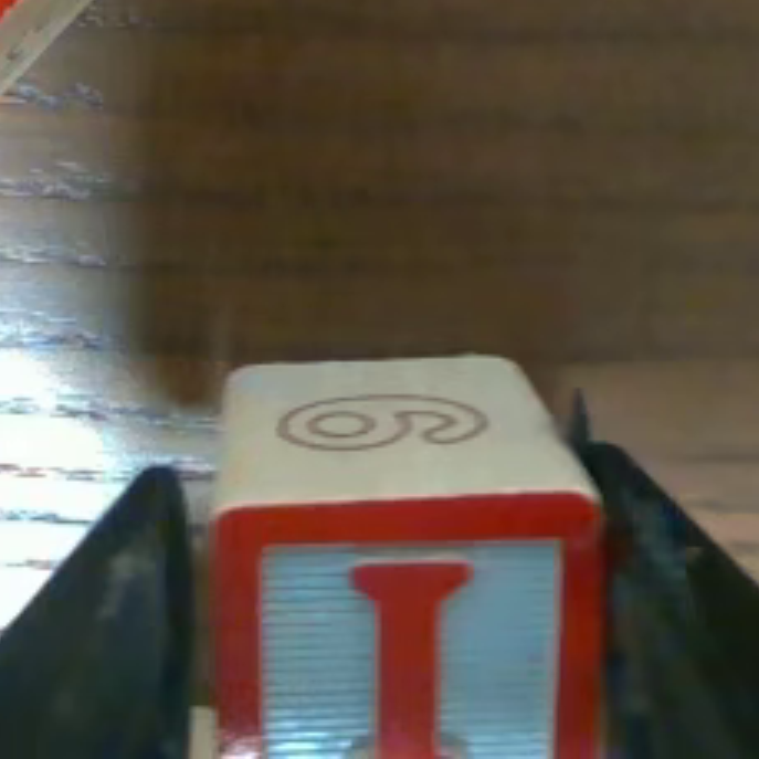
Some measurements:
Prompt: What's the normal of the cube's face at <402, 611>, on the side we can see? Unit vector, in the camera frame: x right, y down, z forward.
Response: [0.07, 0.36, -0.93]

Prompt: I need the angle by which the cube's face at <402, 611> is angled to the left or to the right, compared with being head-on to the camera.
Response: to the right by 6°

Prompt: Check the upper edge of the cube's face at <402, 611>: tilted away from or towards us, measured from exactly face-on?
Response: towards us

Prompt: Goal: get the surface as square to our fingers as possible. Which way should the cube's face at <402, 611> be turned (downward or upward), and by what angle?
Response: turn it downward by 15°

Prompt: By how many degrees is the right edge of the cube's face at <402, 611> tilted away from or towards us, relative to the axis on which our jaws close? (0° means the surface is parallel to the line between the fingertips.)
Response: away from us by 3°

